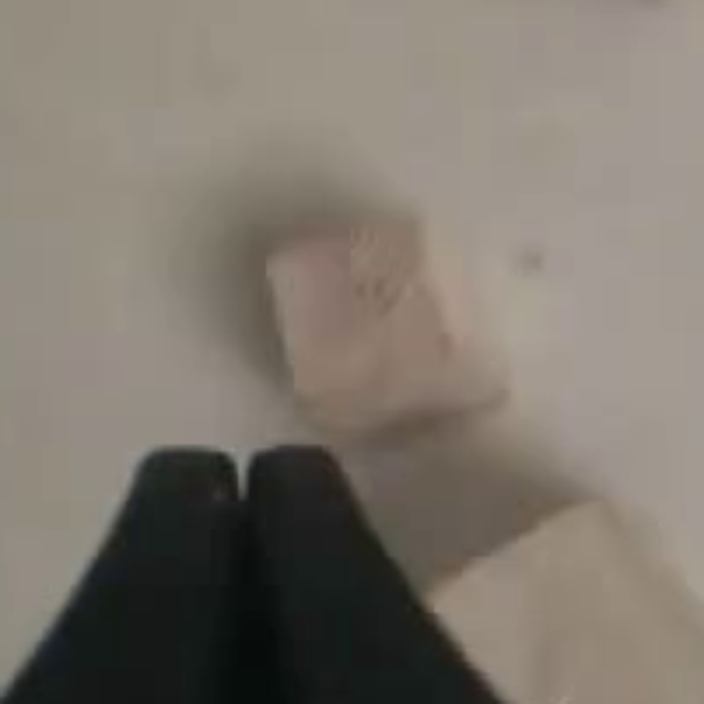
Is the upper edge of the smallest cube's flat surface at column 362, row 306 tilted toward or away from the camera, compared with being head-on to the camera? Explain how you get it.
Normal (right, down, forward): [-0.41, -0.27, -0.87]
Result: away
